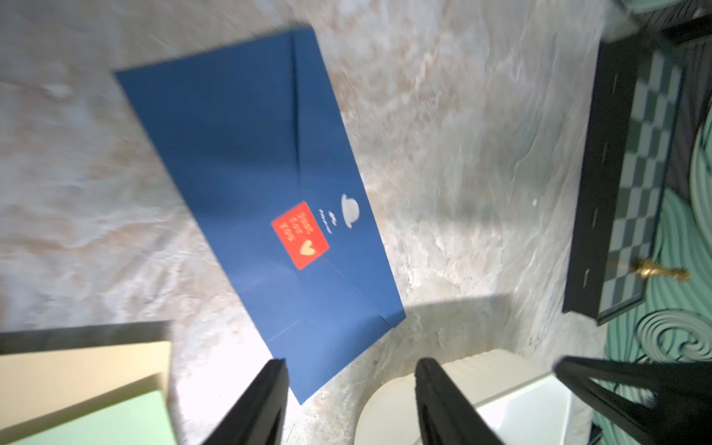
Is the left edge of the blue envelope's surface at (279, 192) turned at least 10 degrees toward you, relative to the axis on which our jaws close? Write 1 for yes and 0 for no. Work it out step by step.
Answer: Normal (right, down, forward): (0.48, 0.13, -0.87)
Line between the fingertips: (1.00, 0.00, 0.02)
Result: 1
